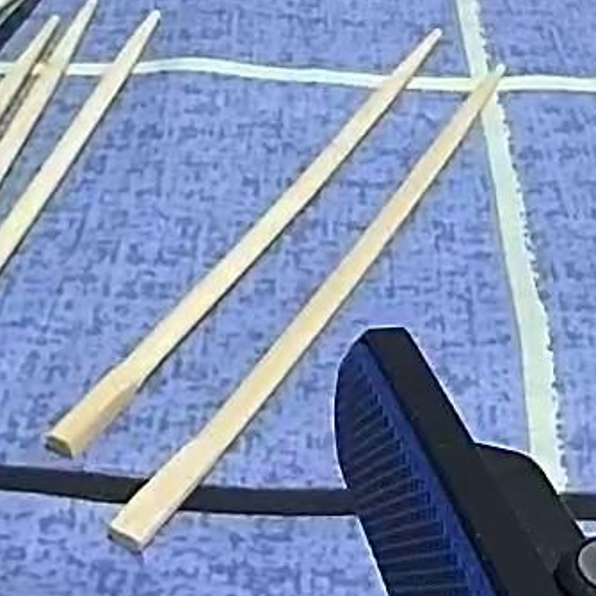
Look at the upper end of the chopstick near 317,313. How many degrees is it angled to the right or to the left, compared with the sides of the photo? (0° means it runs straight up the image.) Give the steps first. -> Ends: upper 499,70; lower 122,544
Result: 38° right
